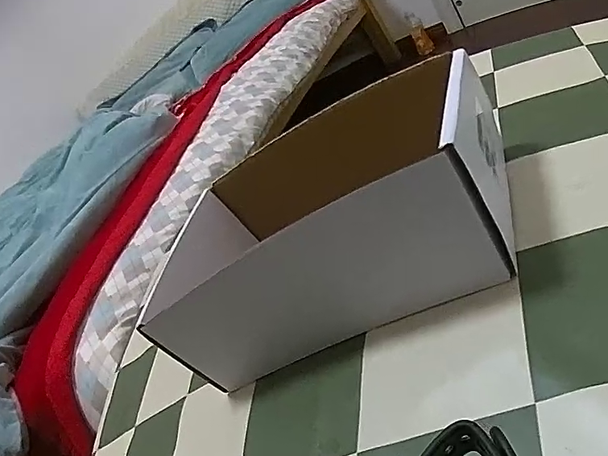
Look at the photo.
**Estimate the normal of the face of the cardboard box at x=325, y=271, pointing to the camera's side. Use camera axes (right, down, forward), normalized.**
[-0.18, 0.62, -0.77]

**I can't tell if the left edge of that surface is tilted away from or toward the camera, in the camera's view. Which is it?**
away from the camera

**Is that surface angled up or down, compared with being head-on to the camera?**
down

